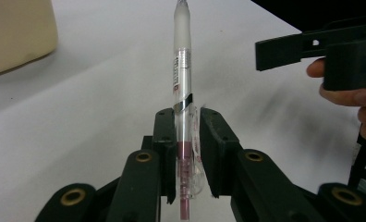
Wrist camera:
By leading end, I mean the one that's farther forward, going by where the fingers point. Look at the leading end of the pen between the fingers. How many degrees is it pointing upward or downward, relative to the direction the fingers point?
Up by 51 degrees
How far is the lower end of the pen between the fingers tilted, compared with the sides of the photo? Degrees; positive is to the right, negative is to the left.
1
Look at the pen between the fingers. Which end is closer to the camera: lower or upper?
Lower
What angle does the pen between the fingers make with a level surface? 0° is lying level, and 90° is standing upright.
13 degrees
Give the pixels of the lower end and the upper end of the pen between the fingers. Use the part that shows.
(185, 220) and (181, 0)
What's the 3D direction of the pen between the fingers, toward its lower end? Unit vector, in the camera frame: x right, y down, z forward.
[0.02, 0.93, -0.36]
